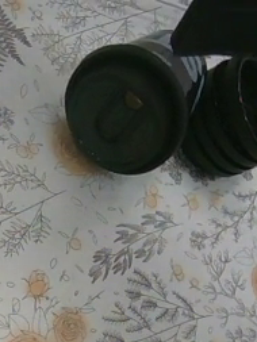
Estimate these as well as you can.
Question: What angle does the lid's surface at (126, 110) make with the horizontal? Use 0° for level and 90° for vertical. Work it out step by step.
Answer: Normal (right, down, forward): (-0.27, 0.31, -0.91)
Up: (0.62, -0.39, -0.69)
Result: 70°

